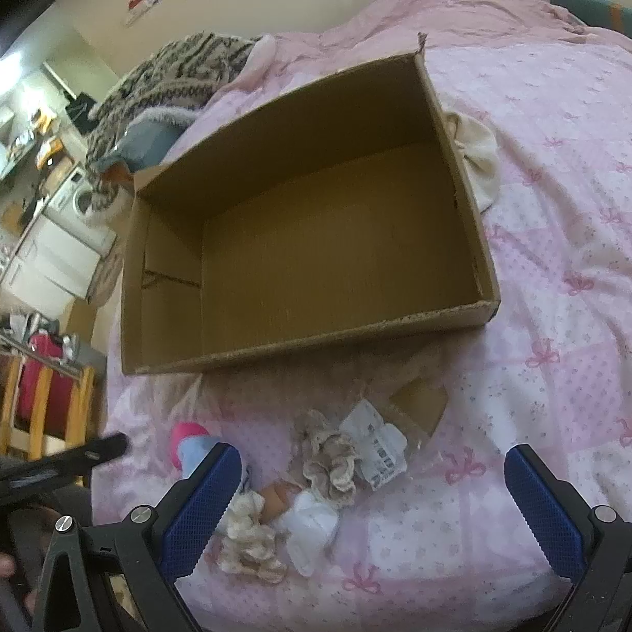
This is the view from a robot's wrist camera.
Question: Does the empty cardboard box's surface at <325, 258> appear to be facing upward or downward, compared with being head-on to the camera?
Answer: Up

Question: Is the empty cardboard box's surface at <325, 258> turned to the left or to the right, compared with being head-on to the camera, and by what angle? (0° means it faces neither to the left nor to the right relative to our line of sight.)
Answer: Left by 28 degrees

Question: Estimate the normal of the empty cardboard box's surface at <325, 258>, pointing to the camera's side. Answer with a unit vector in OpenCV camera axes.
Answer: (-0.47, -0.15, -0.87)

